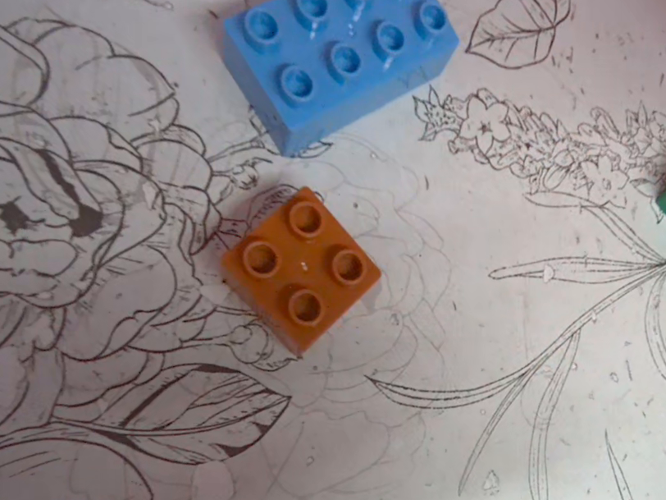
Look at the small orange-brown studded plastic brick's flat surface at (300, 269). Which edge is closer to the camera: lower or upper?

lower

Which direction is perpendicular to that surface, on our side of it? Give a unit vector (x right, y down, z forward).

[0.16, -0.25, -0.96]

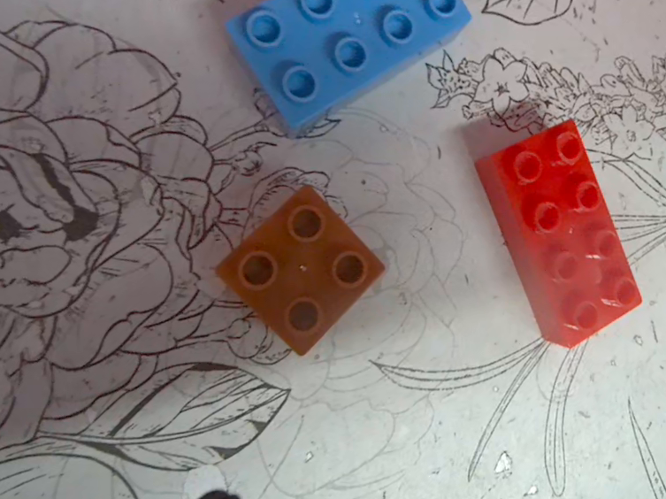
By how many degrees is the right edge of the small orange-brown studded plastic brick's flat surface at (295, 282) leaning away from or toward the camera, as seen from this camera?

toward by 4 degrees

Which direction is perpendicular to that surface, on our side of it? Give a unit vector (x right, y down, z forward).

[-0.01, 0.00, -1.00]

